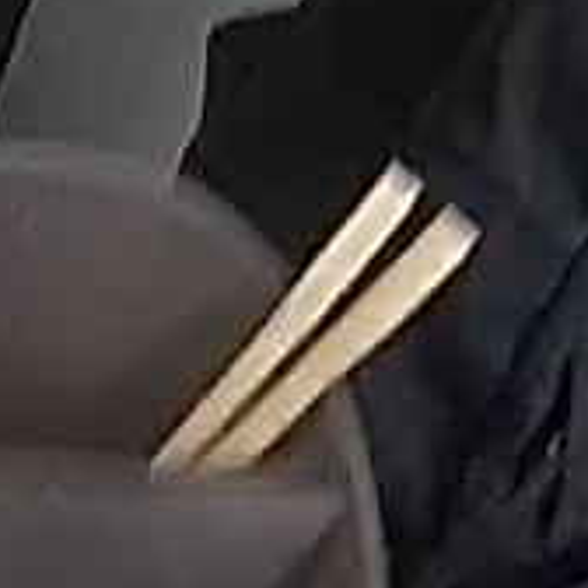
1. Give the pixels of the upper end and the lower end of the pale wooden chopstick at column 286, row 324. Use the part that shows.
column 409, row 173 and column 161, row 471
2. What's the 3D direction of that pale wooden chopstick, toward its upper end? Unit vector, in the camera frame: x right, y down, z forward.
x=0.65, y=-0.76, z=-0.09
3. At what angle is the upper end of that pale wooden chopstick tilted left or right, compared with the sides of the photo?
right by 40 deg
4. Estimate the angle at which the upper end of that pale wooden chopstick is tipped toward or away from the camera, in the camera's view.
toward the camera by 6 deg
